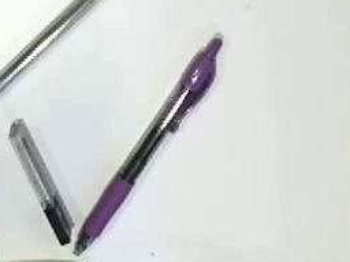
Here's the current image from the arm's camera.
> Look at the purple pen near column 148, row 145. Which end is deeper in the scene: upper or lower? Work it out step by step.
Ends: lower column 73, row 251; upper column 225, row 38
Axis, upper to lower (right, down, forward): [-0.56, 0.79, 0.26]
Result: Lower.
